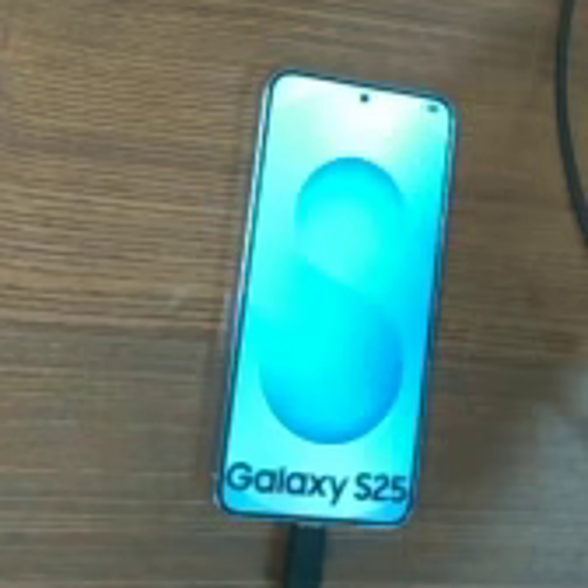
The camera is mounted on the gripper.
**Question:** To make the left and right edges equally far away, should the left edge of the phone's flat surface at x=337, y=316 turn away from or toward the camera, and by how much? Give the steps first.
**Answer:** Normal (right, down, forward): (0.33, 0.06, -0.94)
Result: turn it 22 degrees away from the camera

